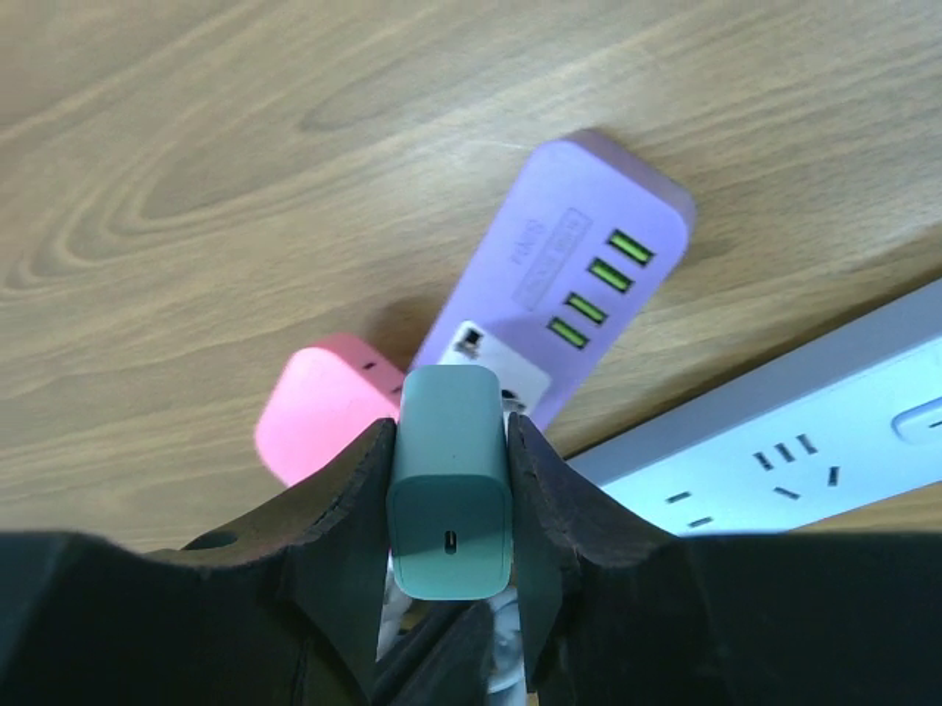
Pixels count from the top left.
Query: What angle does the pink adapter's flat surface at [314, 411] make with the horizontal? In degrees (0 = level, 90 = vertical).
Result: 4 degrees
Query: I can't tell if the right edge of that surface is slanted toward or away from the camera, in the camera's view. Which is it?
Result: Toward
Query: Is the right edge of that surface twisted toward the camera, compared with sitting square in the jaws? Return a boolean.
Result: True
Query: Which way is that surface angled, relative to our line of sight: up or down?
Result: Down
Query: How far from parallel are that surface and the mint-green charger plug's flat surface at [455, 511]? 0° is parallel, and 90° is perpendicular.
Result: 20 degrees
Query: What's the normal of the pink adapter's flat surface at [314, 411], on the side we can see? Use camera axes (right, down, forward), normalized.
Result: (-0.35, 0.34, -0.87)
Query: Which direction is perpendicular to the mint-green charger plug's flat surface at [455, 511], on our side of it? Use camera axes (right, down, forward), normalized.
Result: (-0.01, 0.42, -0.91)
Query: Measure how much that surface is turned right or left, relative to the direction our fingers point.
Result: 0 degrees
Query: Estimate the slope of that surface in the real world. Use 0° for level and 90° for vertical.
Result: 19 degrees
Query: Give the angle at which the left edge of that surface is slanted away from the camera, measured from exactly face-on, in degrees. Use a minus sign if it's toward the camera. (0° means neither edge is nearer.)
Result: 2
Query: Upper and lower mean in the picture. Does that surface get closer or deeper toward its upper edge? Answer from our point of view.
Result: Closer
